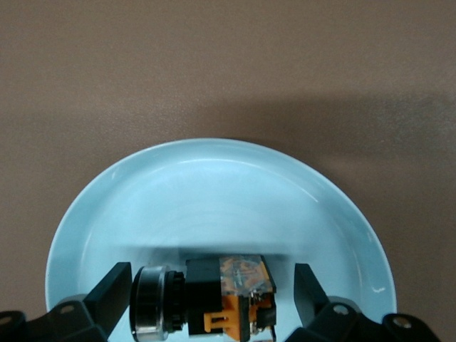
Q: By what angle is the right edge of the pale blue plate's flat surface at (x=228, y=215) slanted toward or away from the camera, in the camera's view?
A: toward by 7 deg
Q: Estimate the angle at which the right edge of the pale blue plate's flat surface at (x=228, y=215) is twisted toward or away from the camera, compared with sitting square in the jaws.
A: toward by 6 deg
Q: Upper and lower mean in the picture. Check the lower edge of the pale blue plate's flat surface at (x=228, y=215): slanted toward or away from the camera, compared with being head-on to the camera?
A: away
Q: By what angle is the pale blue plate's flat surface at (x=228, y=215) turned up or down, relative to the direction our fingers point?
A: down by 10 deg
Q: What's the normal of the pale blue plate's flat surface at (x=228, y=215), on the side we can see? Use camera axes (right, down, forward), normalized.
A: [-0.12, 0.24, -0.96]
